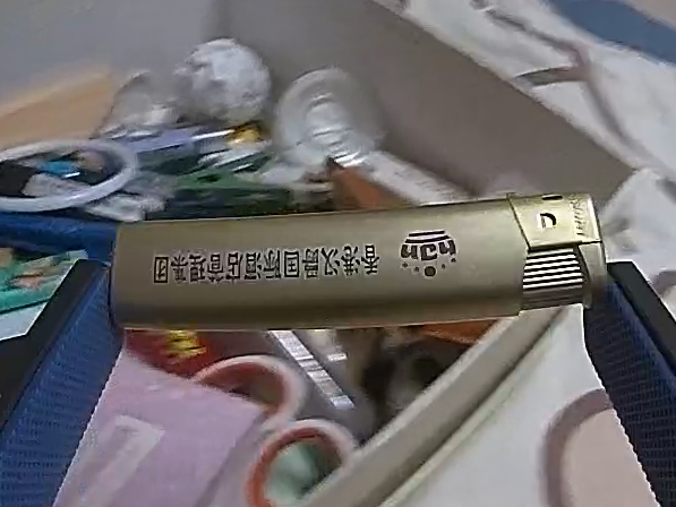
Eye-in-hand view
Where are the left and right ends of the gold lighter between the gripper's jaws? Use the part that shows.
x=109, y=280 and x=604, y=245
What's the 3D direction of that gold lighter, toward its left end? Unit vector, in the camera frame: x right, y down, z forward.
(-1.00, 0.07, 0.07)
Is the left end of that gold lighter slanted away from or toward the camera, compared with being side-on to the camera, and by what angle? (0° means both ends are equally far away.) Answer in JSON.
{"direction": "away", "degrees": 3}
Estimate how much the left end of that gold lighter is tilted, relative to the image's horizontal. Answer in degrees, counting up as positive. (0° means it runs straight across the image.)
-4
